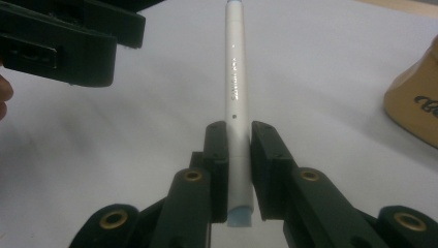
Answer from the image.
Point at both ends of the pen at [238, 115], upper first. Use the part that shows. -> [232, 0] and [242, 226]
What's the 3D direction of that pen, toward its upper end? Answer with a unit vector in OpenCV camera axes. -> x=0.00, y=-0.90, z=0.44
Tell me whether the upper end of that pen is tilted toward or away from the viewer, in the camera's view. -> away from the viewer
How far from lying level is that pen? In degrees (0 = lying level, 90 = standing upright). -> 14 degrees
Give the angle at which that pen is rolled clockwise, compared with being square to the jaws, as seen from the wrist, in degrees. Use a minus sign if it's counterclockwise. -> 0
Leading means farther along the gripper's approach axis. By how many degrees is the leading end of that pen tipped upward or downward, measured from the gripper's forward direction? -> upward by 46 degrees
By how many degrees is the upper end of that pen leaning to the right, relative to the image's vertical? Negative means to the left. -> -2
